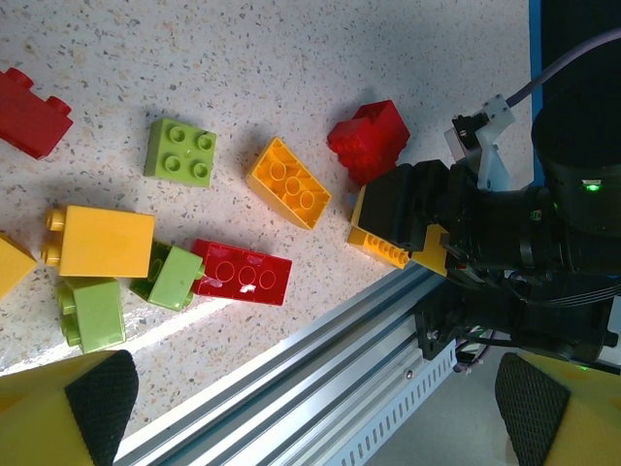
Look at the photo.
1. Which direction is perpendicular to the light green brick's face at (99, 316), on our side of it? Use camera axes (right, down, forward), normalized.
x=0.65, y=0.09, z=-0.75
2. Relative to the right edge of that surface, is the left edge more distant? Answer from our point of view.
no
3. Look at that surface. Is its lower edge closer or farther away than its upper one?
farther away
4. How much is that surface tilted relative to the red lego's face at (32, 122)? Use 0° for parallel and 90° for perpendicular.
0 degrees
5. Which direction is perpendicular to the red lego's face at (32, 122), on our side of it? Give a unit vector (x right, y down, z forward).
x=0.65, y=0.09, z=-0.75
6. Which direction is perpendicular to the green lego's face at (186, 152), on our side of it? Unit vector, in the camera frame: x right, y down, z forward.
x=0.63, y=0.07, z=-0.78
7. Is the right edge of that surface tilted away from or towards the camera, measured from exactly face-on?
away from the camera
